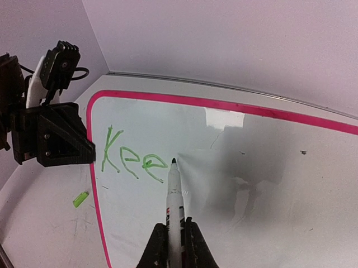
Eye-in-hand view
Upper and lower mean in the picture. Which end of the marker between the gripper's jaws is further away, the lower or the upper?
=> Upper
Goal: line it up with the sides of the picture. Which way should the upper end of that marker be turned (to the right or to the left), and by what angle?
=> Turn it right by 2 degrees
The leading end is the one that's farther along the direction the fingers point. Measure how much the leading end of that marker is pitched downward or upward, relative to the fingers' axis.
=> Down by 3 degrees
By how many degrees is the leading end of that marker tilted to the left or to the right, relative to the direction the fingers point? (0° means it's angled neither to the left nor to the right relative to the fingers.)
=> Left by 1 degree
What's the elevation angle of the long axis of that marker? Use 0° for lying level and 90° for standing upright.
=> 25 degrees
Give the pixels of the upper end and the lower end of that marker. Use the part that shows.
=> x=173, y=158 and x=177, y=267
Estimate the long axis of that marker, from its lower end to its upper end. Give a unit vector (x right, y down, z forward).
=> x=-0.04, y=-0.39, z=0.92
